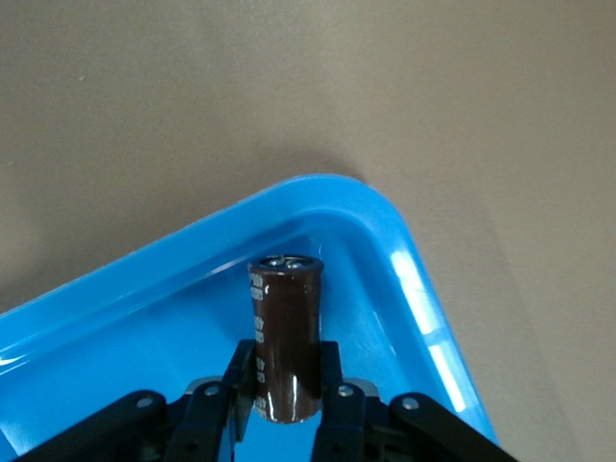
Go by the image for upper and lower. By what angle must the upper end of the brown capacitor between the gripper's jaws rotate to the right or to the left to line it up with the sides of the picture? turn it to the right by 1°
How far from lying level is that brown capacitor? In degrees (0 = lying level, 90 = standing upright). 0°
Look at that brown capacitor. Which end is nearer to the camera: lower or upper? the upper end
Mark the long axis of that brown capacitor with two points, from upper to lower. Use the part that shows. (287, 255) and (289, 423)
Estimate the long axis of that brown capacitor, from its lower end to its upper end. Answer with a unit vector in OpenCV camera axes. x=0.00, y=-0.99, z=-0.14
